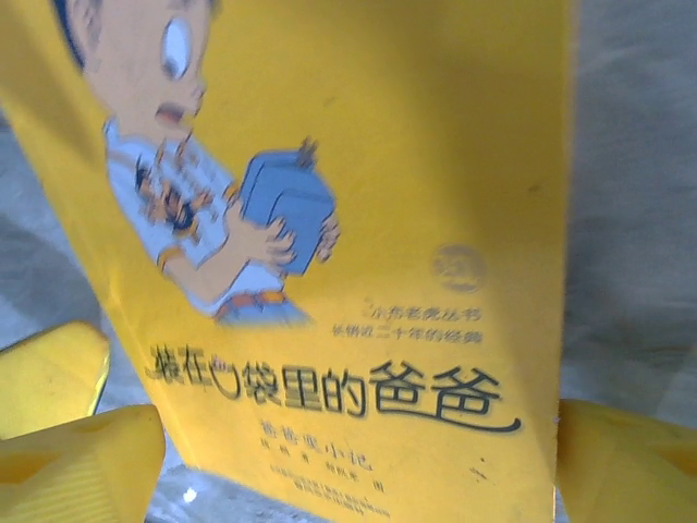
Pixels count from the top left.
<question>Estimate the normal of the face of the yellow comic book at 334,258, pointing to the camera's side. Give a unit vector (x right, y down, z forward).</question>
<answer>[-0.44, 0.44, -0.79]</answer>
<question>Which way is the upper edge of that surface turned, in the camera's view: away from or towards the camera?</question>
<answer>towards the camera</answer>
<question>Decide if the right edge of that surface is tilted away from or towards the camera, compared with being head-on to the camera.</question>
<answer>towards the camera</answer>
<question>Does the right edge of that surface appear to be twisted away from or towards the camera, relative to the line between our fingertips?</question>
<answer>towards the camera</answer>
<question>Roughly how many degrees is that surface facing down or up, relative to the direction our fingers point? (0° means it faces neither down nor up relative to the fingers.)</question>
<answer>3° down</answer>
